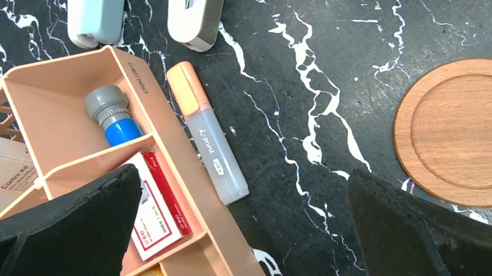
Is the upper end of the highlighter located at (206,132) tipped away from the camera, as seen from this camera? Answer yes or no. Yes.
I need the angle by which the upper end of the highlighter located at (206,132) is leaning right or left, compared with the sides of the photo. 24° left.
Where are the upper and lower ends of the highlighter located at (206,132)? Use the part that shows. (176,64) and (236,199)
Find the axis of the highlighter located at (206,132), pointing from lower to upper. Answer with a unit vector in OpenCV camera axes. [-0.42, -0.89, 0.18]
